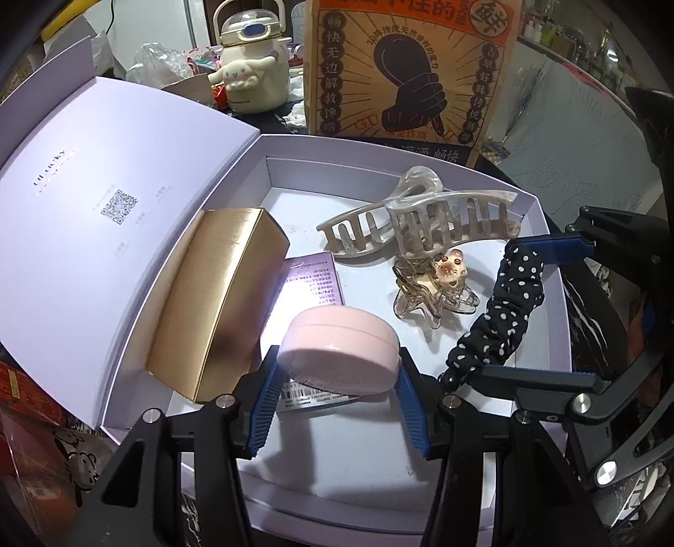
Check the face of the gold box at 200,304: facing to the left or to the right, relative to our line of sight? left
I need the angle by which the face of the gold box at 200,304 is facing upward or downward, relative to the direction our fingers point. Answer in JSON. {"direction": "up", "degrees": 38}
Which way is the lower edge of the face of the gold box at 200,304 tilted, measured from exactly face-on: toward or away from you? toward
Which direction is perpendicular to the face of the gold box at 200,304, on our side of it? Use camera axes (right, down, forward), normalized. x=-0.20, y=-0.42, z=-0.88
